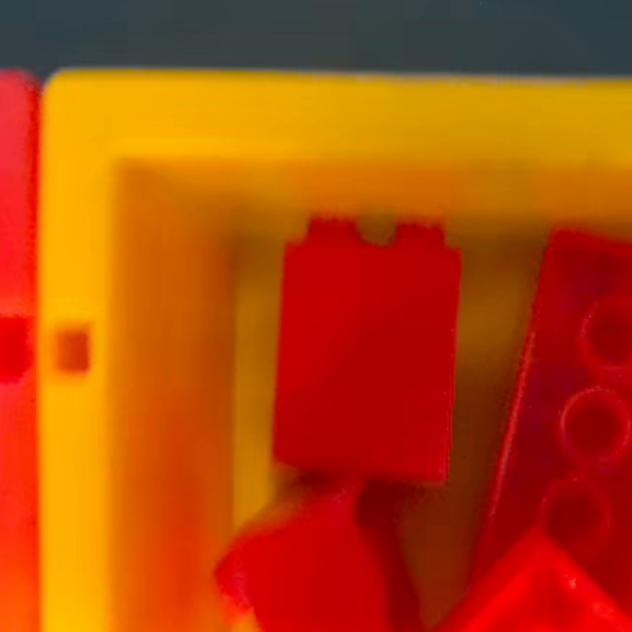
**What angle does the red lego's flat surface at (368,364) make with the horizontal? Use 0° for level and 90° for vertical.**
5°

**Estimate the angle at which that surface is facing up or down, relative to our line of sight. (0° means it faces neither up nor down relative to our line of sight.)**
5° up

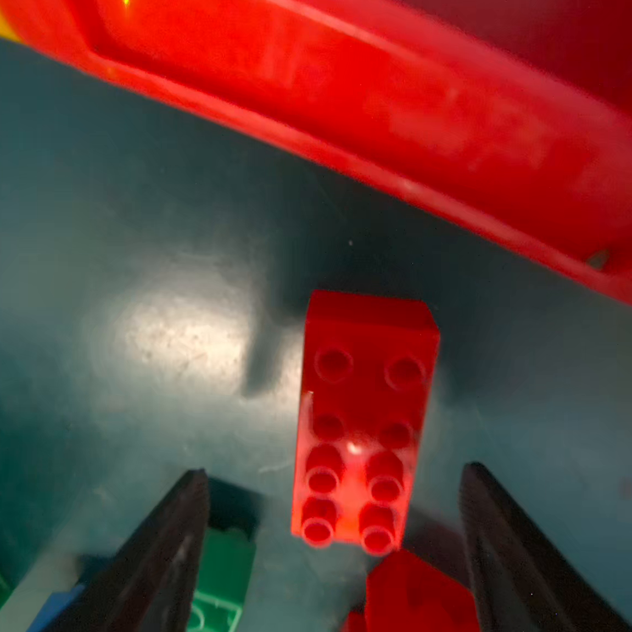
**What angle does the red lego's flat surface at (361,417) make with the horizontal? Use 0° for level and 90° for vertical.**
3°

